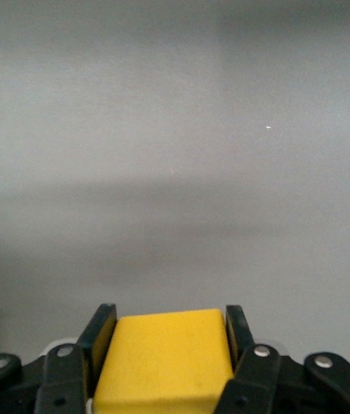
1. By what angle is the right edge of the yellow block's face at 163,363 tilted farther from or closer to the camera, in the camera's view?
9° closer to the camera
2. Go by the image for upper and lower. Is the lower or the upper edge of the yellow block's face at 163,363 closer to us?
the lower edge
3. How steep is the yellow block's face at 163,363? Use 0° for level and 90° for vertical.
85°
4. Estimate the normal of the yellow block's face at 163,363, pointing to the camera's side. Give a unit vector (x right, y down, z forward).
x=-0.09, y=-0.93, z=-0.35
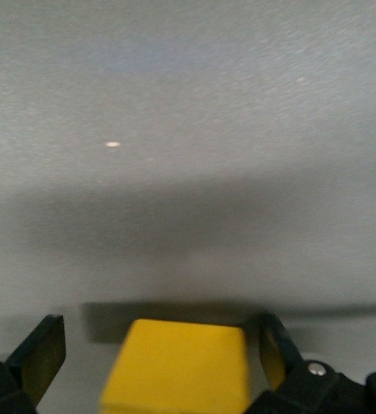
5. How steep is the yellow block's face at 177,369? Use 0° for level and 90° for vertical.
88°
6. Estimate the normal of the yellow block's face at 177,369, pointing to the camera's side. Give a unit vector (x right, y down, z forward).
x=0.02, y=-0.97, z=-0.25
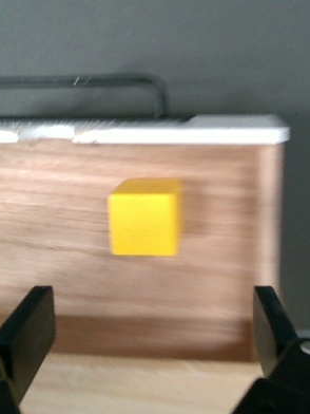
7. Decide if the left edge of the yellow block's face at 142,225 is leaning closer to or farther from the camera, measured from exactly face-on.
farther from the camera
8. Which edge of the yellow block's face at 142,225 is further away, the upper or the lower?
the lower edge
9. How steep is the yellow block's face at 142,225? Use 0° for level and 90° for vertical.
1°
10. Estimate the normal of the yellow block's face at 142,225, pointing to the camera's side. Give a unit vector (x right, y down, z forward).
x=-0.16, y=0.35, z=-0.92
